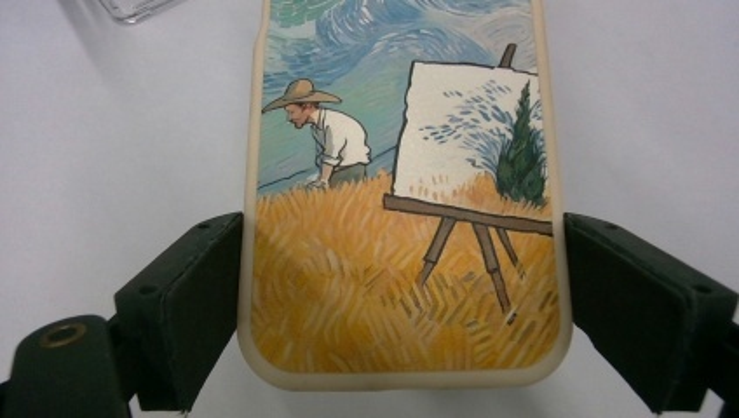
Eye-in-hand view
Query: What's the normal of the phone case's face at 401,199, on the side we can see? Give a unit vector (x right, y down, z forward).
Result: [-0.02, -0.19, -0.98]
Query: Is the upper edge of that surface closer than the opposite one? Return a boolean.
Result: false
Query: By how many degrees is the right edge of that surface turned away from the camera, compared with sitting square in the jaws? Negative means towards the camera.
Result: -2
